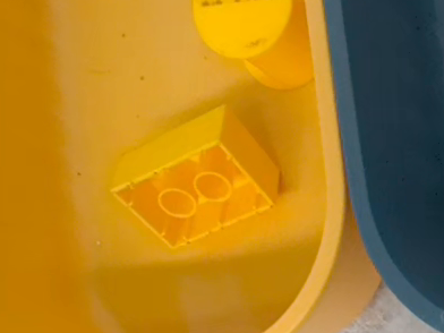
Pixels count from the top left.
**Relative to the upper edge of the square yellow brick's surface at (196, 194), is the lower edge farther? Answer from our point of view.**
Yes.

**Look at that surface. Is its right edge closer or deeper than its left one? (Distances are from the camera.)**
Closer.

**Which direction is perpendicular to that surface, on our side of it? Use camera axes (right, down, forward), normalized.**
x=-0.17, y=0.65, z=-0.74

